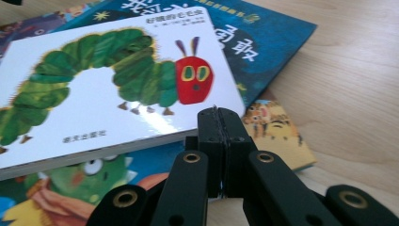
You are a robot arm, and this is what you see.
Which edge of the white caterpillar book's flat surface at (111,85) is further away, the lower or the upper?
Upper

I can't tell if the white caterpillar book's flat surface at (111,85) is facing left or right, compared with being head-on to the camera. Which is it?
Left

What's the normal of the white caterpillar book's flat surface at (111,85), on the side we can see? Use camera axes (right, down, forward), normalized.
[-0.07, -0.53, -0.84]

